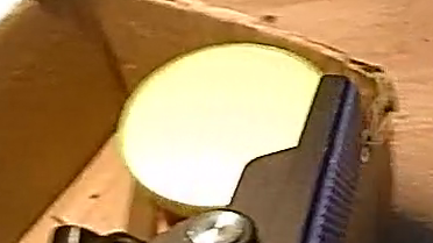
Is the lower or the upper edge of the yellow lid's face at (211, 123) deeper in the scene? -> The upper edge
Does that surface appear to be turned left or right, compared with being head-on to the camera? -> Left
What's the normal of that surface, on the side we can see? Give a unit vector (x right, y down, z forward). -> [-0.24, -0.64, -0.73]
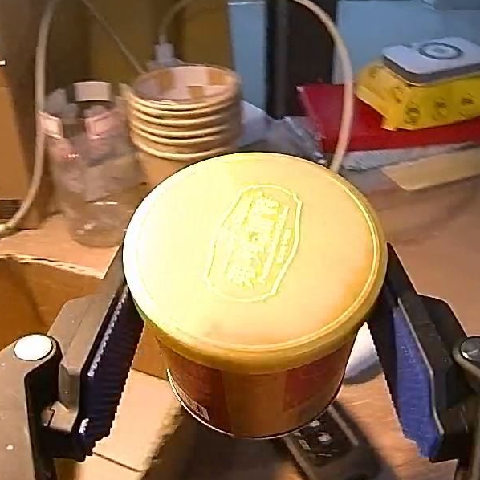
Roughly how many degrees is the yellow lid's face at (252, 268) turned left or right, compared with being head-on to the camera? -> 2° left
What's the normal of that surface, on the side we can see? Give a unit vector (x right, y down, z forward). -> [-0.04, -0.61, -0.79]
